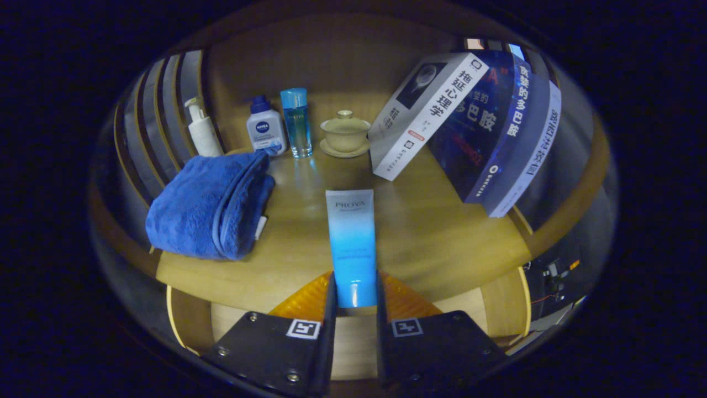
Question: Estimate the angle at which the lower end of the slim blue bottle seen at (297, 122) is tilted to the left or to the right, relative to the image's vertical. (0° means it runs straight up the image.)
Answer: 9 degrees to the right

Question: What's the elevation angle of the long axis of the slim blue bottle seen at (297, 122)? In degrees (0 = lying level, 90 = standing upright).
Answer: 84 degrees

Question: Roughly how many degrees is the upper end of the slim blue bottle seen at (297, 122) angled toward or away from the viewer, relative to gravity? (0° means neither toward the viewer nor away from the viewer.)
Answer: 6 degrees toward the viewer

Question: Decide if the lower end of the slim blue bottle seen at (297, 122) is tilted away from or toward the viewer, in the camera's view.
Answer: away from the viewer

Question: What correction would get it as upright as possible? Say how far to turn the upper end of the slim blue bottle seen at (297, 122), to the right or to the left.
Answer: 0 degrees

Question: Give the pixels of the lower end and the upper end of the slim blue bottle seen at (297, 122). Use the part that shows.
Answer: (303, 157) and (292, 88)

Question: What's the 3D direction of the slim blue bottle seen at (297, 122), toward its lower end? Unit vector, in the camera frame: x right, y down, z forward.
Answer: x=-0.04, y=0.60, z=0.80

